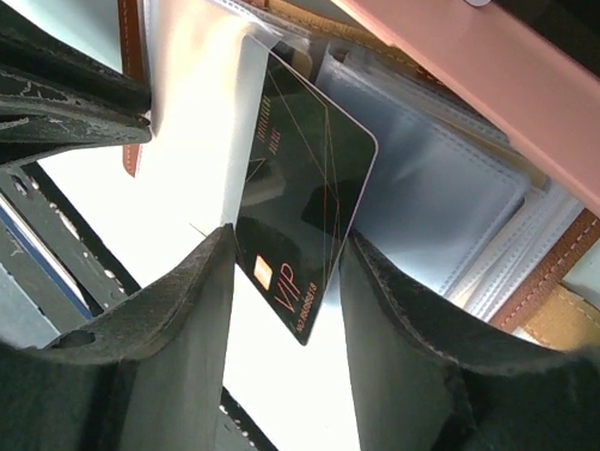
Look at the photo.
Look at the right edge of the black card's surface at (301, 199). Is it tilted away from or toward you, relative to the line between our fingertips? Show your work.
Normal (right, down, forward): (-0.72, 0.33, -0.61)
Line between the fingertips: (1.00, 0.00, 0.02)
Result: toward me
